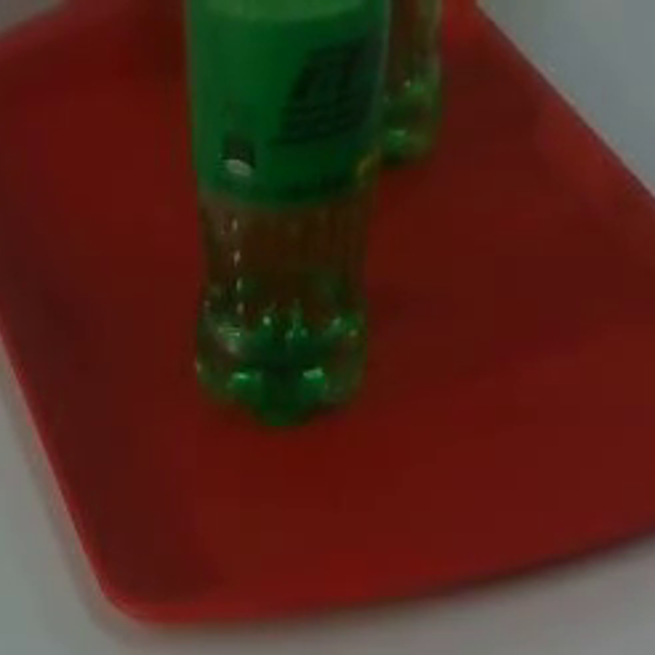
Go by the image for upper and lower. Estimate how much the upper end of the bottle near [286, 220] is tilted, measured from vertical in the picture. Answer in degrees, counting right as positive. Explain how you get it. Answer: Ends: upper [296, 0]; lower [277, 424]
Result: 3
